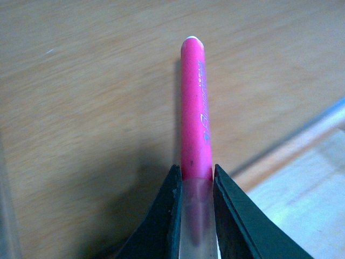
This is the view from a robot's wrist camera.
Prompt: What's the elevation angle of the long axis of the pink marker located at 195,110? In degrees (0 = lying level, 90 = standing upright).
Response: 4°

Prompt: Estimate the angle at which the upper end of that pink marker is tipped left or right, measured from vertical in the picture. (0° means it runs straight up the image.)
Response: left by 3°

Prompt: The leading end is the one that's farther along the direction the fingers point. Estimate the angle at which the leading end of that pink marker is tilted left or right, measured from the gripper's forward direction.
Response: 0°

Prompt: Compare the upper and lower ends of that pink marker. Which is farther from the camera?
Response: the upper end

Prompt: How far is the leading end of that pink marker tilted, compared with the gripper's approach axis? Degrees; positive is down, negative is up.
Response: -31

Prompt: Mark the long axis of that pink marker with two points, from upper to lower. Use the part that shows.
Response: 191,36 and 198,180

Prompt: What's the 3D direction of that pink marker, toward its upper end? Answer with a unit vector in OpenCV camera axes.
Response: [0.01, -0.87, 0.50]

